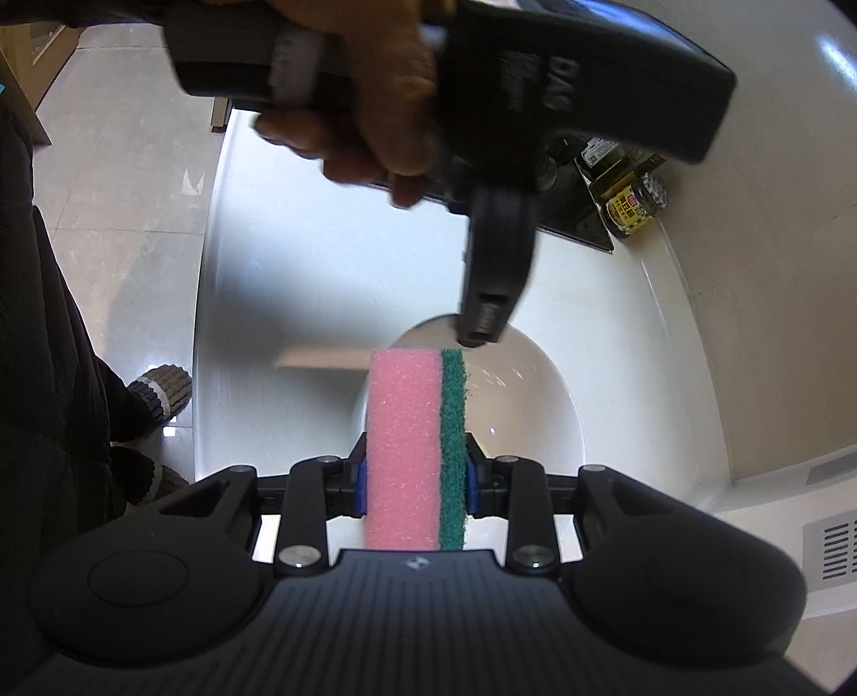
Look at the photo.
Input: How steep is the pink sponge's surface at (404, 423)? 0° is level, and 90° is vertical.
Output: 28 deg
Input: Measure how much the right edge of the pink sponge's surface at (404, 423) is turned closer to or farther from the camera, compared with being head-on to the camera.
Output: closer by 3 deg
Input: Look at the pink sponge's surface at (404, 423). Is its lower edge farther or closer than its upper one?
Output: closer
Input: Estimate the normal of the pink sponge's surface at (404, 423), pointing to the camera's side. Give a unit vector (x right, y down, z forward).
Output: (0.00, -0.42, -0.91)
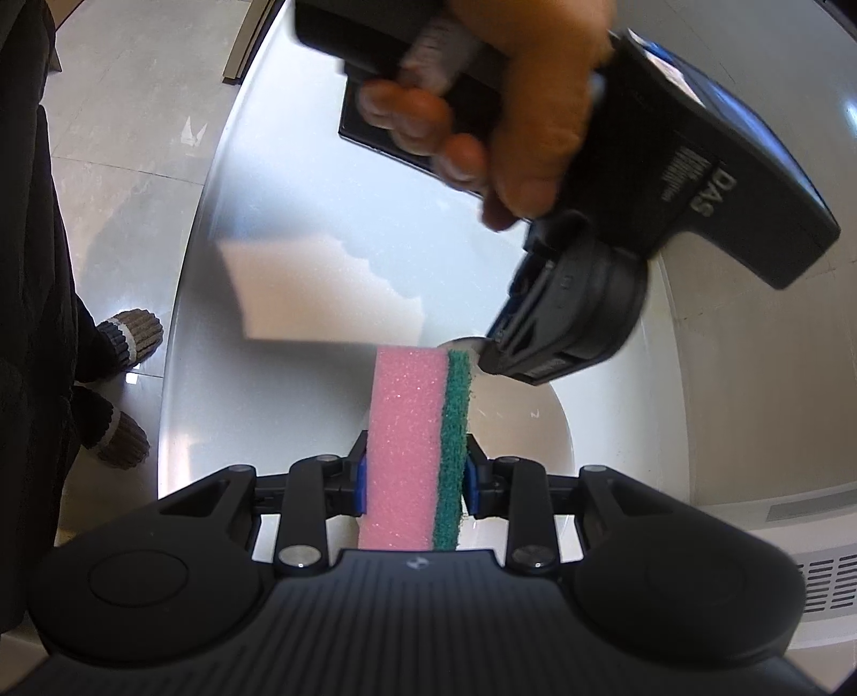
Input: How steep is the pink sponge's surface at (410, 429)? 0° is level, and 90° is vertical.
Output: 37 deg
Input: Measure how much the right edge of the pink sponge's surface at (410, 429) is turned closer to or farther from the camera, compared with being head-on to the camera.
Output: closer by 4 deg
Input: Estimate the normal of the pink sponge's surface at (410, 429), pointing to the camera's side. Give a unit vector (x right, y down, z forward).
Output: (-0.03, -0.28, -0.96)
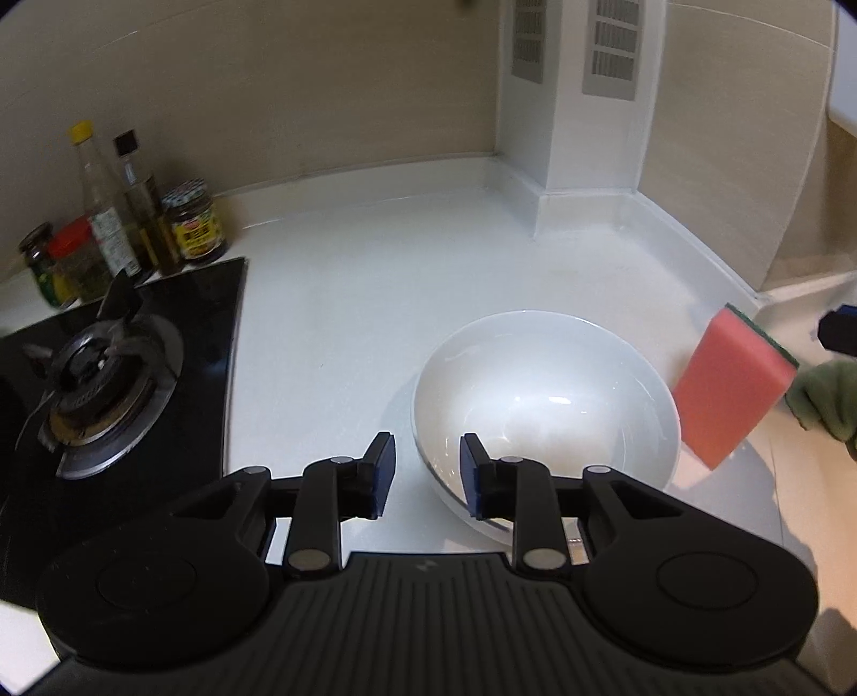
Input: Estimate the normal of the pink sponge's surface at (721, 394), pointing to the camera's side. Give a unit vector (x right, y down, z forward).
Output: (-0.83, 0.42, -0.36)
